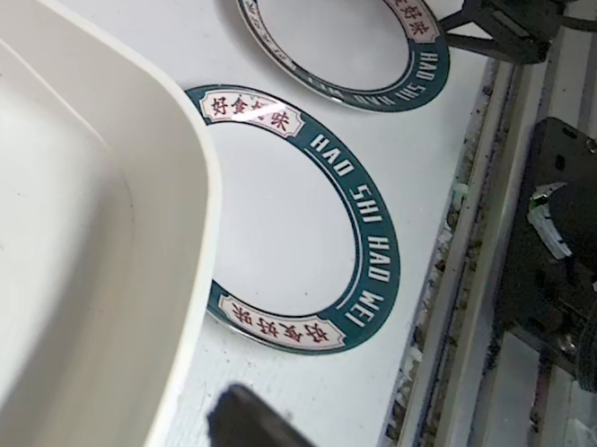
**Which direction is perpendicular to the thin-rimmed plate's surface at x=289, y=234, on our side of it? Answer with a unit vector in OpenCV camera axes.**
(0.52, -0.37, -0.77)

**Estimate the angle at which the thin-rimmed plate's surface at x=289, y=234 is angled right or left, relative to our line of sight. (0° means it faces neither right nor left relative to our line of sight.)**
33° right

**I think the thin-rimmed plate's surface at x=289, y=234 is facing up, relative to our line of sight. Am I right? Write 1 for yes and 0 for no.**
1

